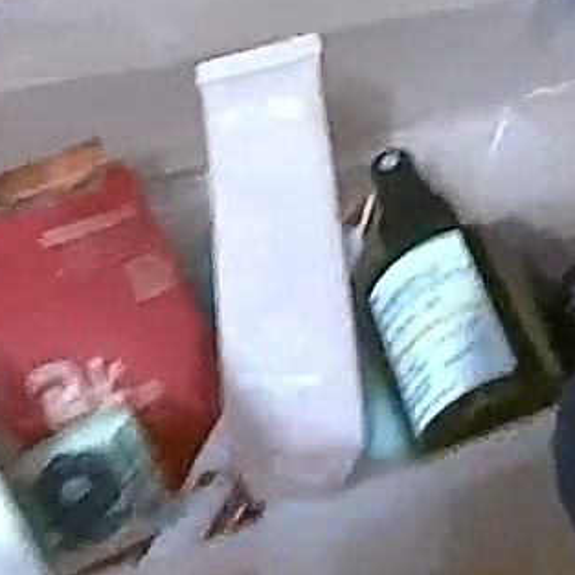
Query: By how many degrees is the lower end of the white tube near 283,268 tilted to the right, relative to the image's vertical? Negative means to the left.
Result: 5
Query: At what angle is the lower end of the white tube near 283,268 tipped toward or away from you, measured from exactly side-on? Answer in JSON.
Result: {"direction": "toward", "degrees": 25}
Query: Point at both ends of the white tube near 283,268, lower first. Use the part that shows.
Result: 301,495 and 260,41
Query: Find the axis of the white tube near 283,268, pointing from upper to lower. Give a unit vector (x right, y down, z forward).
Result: (0.09, 0.92, -0.39)
